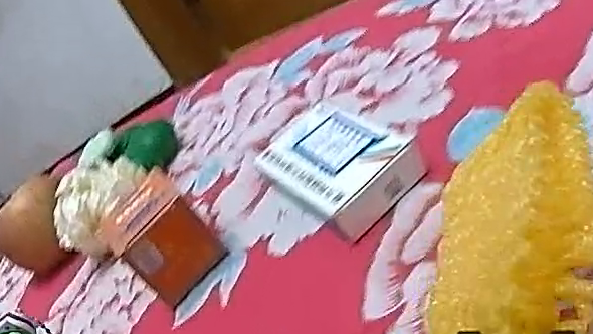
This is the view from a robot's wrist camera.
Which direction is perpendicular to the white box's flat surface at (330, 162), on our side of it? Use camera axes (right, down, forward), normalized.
[-0.52, -0.70, -0.49]
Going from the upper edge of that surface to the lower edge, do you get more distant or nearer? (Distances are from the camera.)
nearer
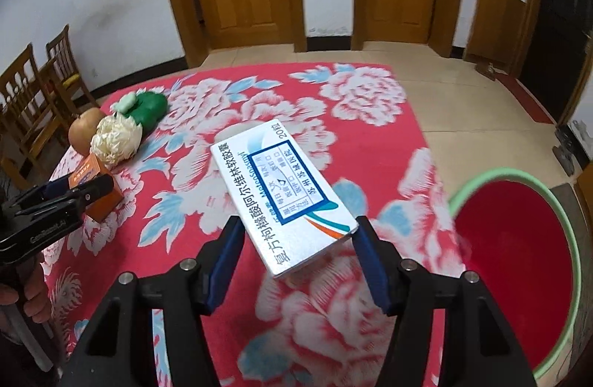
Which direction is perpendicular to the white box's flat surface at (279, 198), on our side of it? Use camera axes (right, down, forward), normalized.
[-0.02, -0.45, -0.90]
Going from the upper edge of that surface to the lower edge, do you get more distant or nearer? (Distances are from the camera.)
nearer
